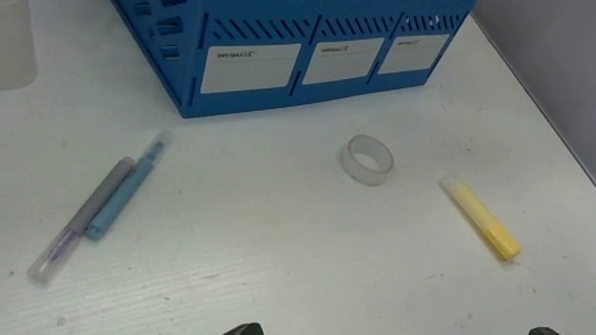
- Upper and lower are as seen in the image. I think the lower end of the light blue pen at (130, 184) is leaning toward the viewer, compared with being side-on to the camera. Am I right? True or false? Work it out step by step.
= Ends: lower (90, 238); upper (169, 132)
Axis, upper to lower (right, down, forward): [-0.29, 0.62, -0.73]
Result: true
